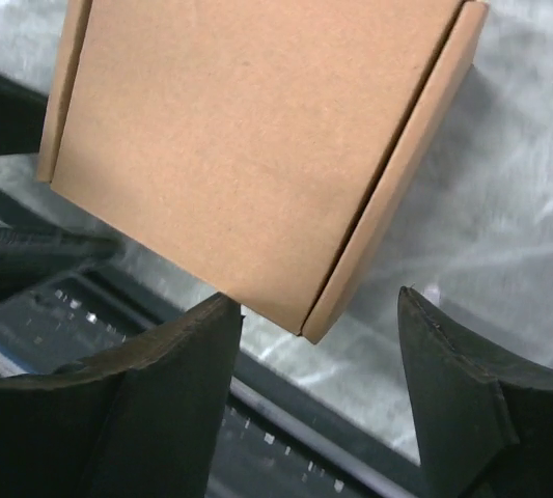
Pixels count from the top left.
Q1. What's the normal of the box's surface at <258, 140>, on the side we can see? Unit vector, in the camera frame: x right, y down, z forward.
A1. (-0.41, 0.21, -0.89)

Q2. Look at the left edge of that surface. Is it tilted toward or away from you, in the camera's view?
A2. Away from me.

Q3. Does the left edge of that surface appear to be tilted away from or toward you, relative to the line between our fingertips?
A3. Away from me.

